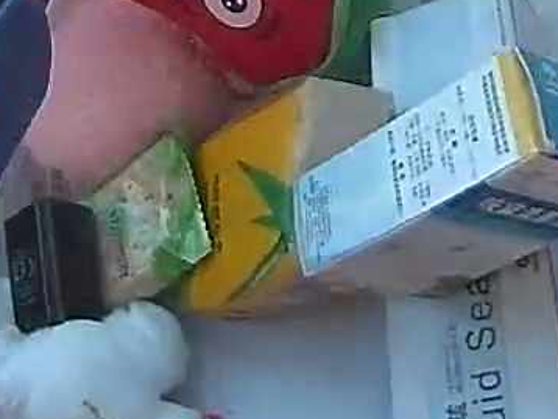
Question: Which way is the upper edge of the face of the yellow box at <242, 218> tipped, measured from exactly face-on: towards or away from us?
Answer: away

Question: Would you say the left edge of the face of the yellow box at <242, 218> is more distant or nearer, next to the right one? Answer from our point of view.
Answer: more distant

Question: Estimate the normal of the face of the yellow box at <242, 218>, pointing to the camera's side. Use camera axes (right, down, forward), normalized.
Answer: x=-0.91, y=-0.11, z=-0.41

